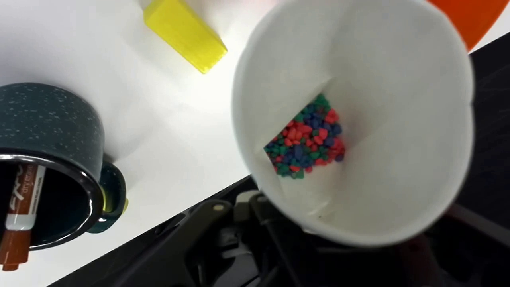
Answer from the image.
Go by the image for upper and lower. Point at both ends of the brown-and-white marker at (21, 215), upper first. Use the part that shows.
(31, 164) and (9, 271)

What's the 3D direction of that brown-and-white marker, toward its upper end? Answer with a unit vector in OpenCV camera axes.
x=0.14, y=-0.99, z=0.10

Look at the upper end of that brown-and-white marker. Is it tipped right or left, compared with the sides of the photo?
Right.

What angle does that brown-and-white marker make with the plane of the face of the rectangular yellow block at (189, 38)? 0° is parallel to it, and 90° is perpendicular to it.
39 degrees.

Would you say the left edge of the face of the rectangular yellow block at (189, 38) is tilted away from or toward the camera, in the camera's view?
Toward the camera.

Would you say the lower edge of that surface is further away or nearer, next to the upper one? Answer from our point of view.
Further away.

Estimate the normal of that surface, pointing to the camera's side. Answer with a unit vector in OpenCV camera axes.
x=0.31, y=0.61, z=-0.72

